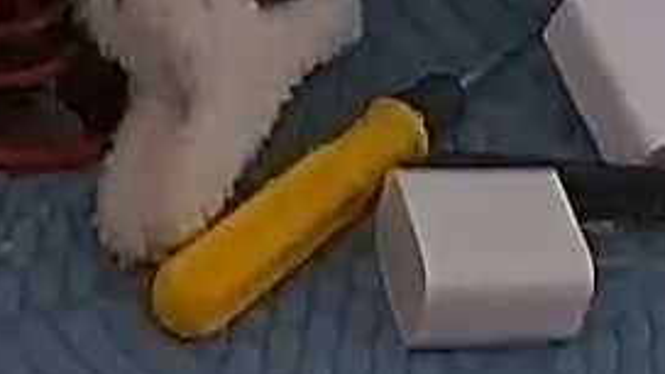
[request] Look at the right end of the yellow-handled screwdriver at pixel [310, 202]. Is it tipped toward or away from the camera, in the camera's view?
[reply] Away.
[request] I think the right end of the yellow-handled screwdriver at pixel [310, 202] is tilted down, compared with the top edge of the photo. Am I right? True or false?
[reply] False.
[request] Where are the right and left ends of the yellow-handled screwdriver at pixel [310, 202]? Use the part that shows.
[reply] [462, 80] and [158, 323]
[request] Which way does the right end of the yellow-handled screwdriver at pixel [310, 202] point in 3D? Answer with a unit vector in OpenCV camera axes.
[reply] [0.60, -0.48, 0.64]
